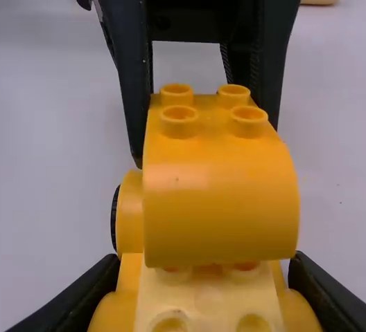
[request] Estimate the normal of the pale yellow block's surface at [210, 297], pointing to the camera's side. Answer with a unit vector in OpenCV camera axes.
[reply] x=0.00, y=-0.71, z=-0.70
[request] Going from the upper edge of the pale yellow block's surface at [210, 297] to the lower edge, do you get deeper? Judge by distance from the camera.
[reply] no
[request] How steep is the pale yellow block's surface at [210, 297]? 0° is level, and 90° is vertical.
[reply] 1 deg
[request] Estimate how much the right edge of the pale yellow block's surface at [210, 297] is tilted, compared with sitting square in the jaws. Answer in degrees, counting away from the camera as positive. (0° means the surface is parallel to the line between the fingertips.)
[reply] 4
